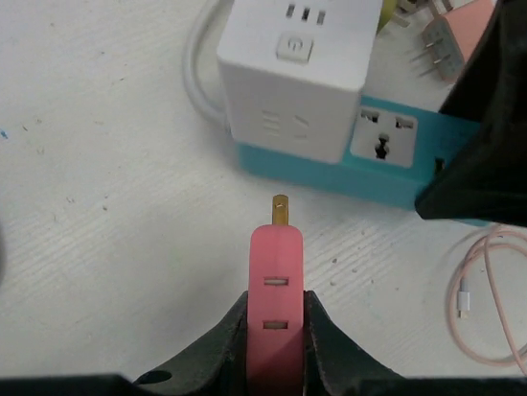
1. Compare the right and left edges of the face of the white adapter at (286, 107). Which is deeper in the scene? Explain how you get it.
Normal (right, down, forward): x=-0.22, y=0.90, z=-0.38
Result: the left edge
